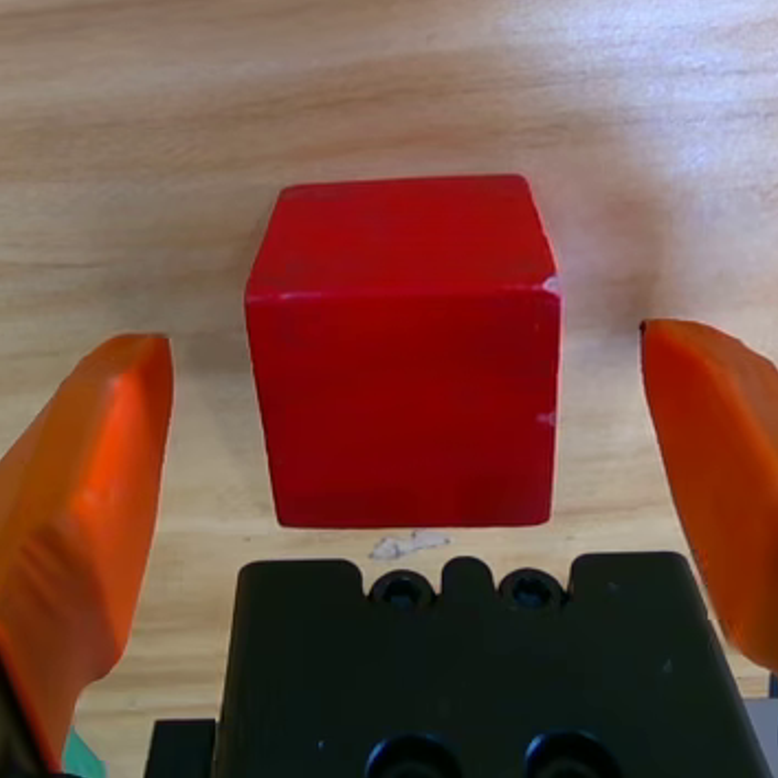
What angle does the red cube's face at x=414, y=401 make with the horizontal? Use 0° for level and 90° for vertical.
6°
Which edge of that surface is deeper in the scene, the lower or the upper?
lower
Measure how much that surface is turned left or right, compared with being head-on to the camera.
right by 6°
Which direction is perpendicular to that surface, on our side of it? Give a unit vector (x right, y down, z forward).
x=0.07, y=0.53, z=-0.85
